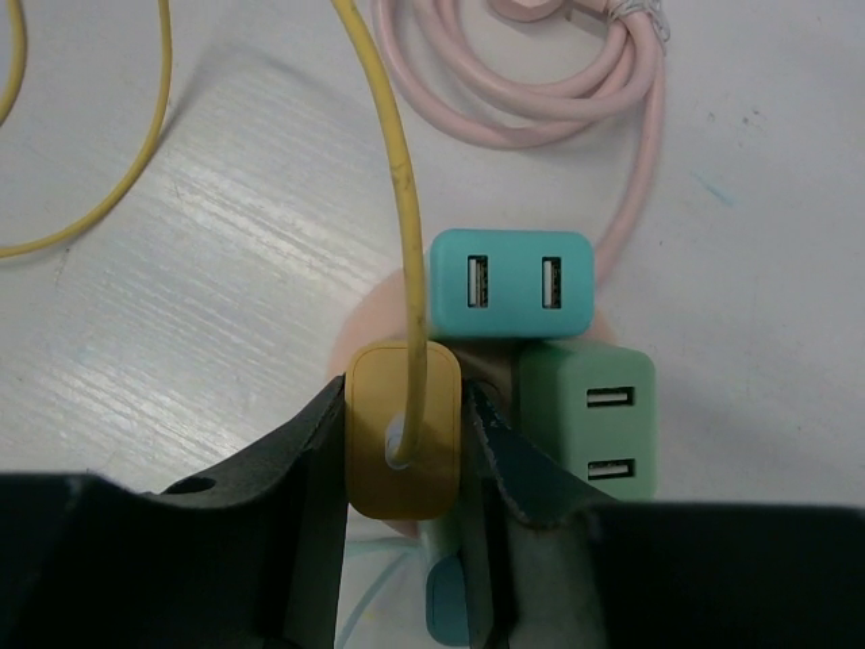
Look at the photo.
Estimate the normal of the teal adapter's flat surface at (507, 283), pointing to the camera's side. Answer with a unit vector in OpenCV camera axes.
x=0.07, y=0.06, z=-1.00

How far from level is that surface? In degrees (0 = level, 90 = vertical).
1°

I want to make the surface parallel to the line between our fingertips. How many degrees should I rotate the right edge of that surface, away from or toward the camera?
turn it toward the camera by 5°

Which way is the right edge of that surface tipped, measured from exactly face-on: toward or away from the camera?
away

